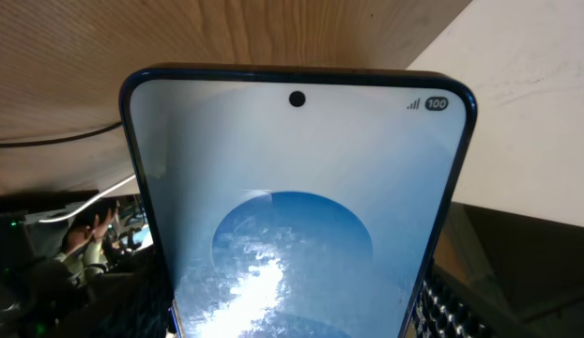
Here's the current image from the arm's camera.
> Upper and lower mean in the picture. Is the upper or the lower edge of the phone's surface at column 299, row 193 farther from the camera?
the lower edge
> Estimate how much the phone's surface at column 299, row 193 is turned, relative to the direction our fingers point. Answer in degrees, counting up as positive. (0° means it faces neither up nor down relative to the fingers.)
-1
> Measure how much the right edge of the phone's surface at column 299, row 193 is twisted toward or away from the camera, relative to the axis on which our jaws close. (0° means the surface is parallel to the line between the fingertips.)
2° toward the camera
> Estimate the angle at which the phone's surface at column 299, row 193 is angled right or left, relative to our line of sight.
1° left
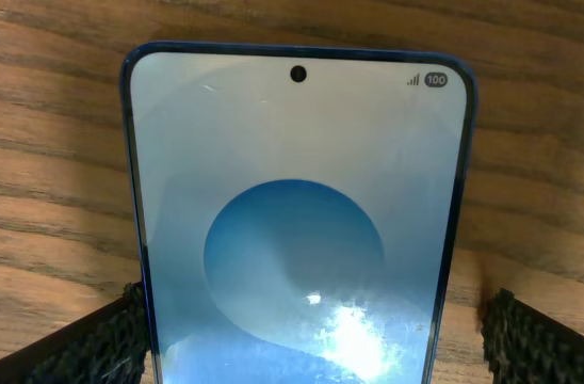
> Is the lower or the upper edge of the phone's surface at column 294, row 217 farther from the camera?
the lower edge
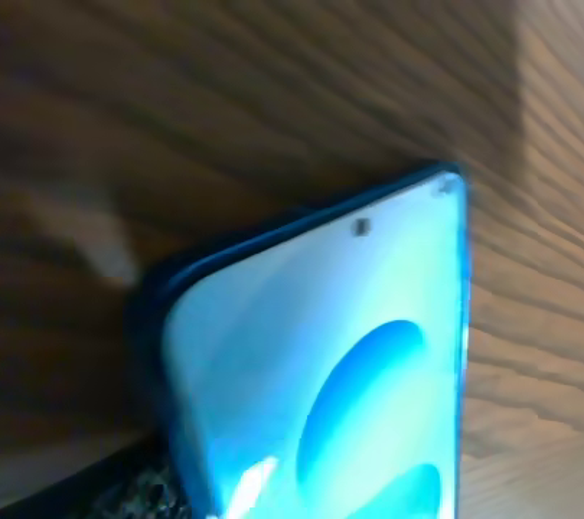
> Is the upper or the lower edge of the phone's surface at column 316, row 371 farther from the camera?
the lower edge
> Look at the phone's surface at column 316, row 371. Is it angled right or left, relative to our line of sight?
right
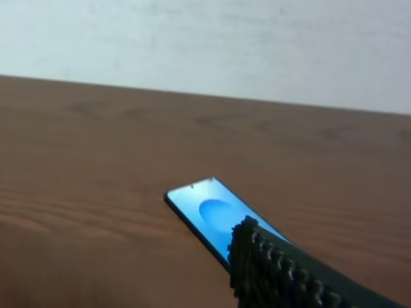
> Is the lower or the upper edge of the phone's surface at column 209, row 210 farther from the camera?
the upper edge
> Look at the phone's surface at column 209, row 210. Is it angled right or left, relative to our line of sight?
right
